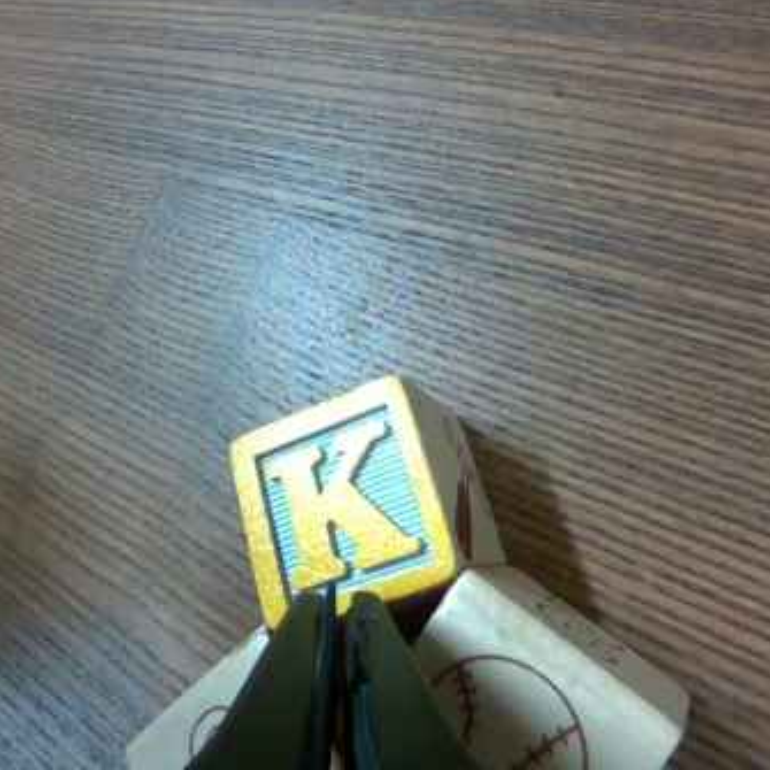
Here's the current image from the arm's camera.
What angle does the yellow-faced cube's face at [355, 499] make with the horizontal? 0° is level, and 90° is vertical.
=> 1 degree
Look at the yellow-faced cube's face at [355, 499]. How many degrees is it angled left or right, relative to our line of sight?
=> Left by 23 degrees
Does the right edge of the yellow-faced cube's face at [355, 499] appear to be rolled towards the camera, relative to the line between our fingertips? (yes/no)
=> Yes
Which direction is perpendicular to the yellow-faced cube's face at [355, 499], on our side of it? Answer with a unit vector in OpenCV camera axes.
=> [-0.36, -0.22, -0.91]
